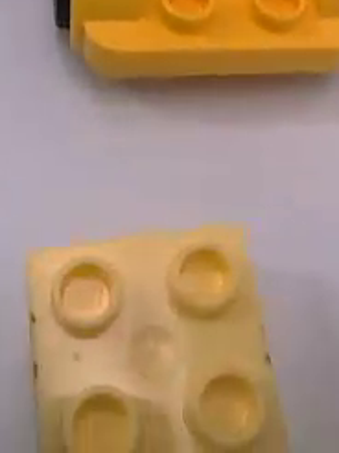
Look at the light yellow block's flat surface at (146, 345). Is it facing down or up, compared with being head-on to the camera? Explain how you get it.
Normal (right, down, forward): x=0.05, y=-0.30, z=-0.95
Result: up

